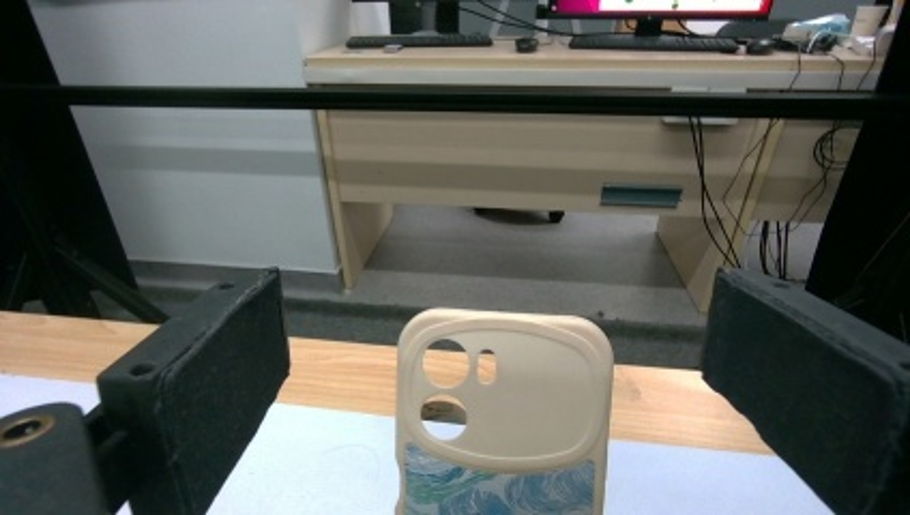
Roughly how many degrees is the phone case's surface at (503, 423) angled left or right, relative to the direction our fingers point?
Left by 8°

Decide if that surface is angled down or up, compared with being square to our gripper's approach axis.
Up

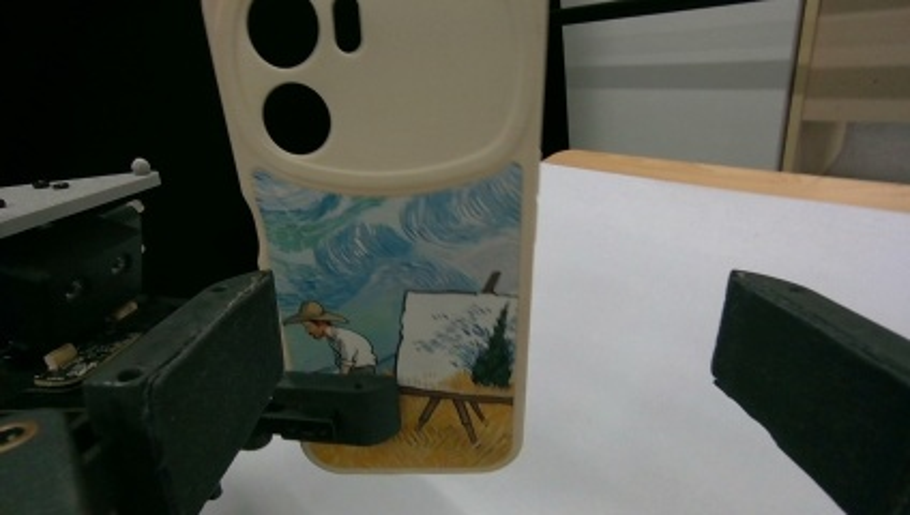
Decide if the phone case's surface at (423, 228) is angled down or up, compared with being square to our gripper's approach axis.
Down

